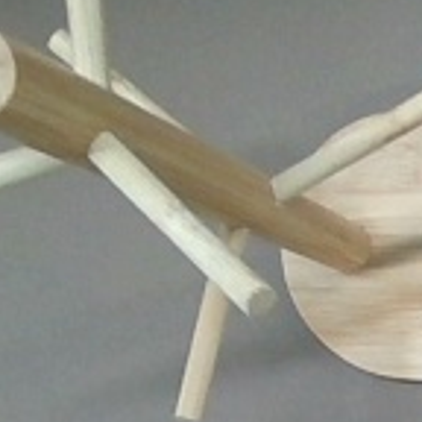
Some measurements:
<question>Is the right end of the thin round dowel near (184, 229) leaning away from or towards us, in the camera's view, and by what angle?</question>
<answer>43° towards.</answer>
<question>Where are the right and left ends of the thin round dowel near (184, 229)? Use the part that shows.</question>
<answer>(266, 310) and (94, 142)</answer>
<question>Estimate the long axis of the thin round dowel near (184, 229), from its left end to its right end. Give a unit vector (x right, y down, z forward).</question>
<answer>x=0.53, y=0.51, z=-0.68</answer>
